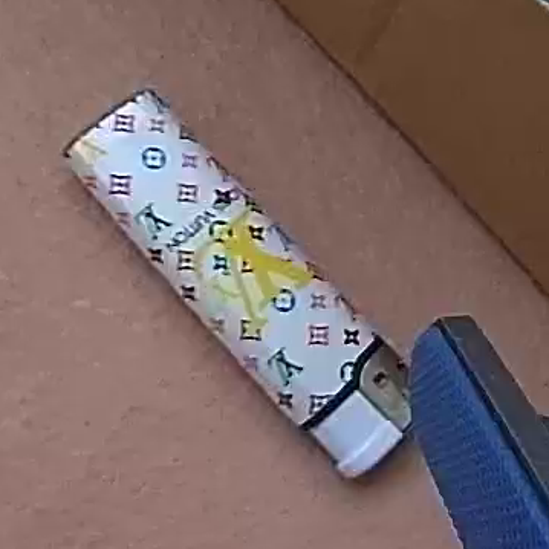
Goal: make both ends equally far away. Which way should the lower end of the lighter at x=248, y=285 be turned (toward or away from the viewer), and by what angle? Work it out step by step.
Ends: lower x=393, y=455; upper x=104, y=113
Axis, upper to lower (right, down, forward): x=0.65, y=0.76, z=-0.01
Result: turn it away from the viewer by 1°

